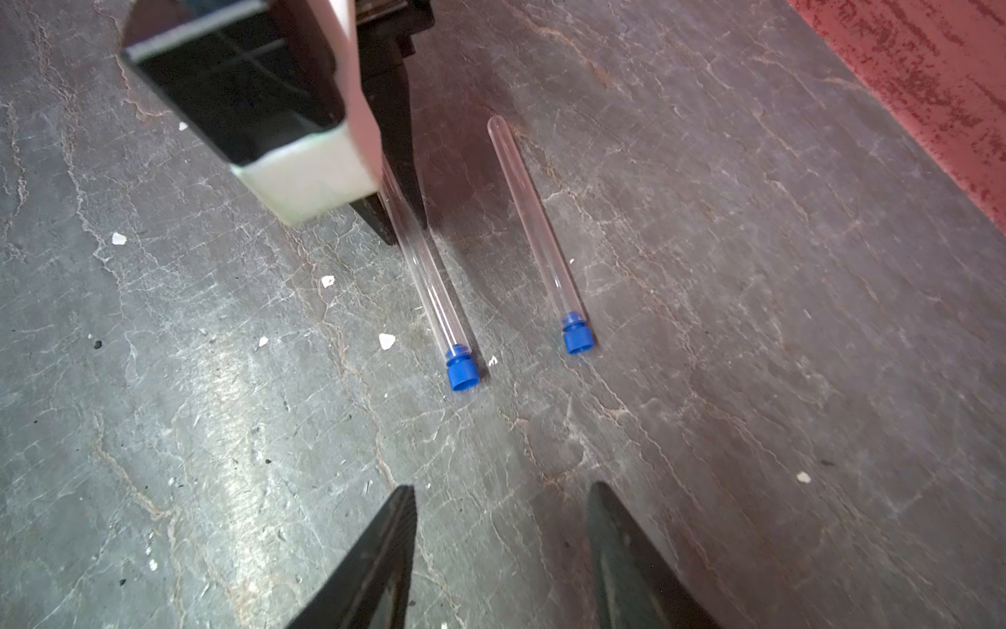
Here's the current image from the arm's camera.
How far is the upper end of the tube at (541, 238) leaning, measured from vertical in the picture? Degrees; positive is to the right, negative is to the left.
-21

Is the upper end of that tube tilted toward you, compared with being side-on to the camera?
no

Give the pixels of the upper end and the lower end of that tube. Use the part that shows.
(494, 116) and (585, 351)

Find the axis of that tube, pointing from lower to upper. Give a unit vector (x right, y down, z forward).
(-0.31, -0.90, 0.32)

